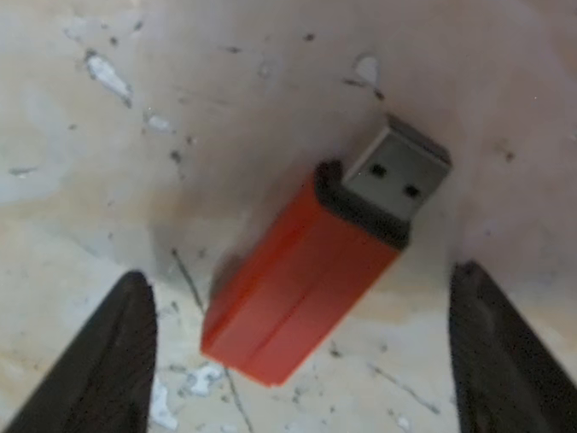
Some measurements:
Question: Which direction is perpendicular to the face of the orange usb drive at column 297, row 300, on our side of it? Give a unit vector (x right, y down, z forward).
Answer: x=-0.07, y=0.70, z=-0.71

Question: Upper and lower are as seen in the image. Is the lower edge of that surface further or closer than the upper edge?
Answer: further

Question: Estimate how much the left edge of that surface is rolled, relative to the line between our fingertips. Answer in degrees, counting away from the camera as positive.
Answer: 3

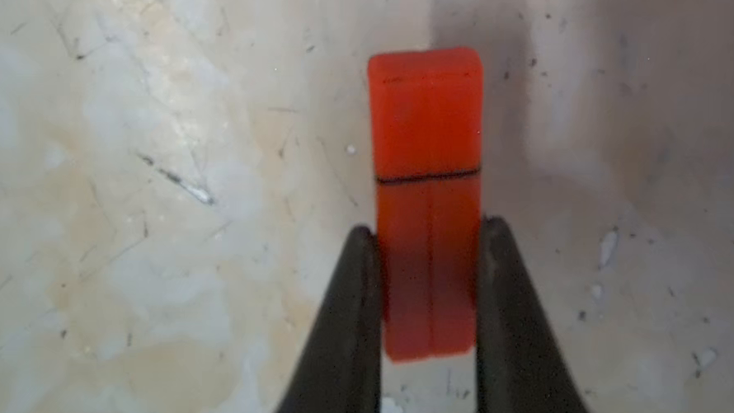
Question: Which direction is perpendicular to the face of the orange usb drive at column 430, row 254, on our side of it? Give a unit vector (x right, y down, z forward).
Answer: x=0.05, y=0.63, z=-0.77

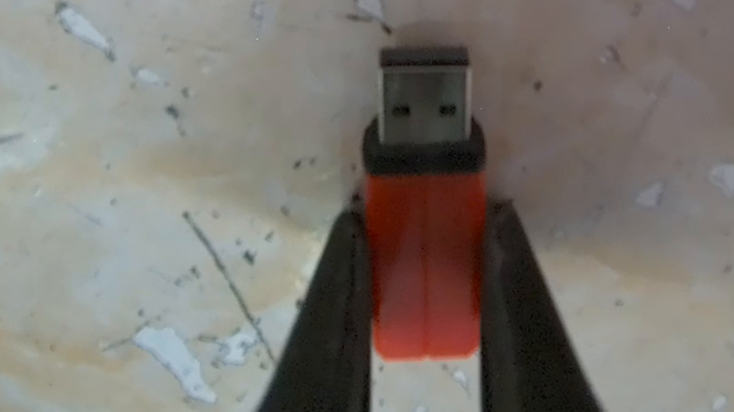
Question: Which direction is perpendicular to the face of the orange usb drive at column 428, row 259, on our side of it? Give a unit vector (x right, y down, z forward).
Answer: x=-0.04, y=0.70, z=-0.72

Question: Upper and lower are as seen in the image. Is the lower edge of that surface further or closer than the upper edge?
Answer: further

